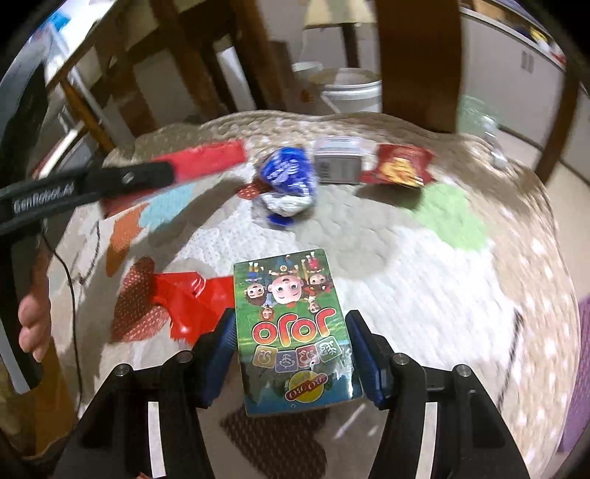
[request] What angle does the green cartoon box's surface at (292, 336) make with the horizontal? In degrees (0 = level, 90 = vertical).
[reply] 9°
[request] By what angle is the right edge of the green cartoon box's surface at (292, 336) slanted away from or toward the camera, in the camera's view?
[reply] toward by 5°
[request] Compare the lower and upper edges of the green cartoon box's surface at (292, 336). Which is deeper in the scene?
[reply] upper
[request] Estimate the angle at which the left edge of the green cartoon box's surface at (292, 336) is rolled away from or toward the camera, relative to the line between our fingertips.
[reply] away by 5°
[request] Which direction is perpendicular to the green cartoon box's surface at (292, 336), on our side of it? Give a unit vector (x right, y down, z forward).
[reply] (-0.08, -0.65, -0.75)
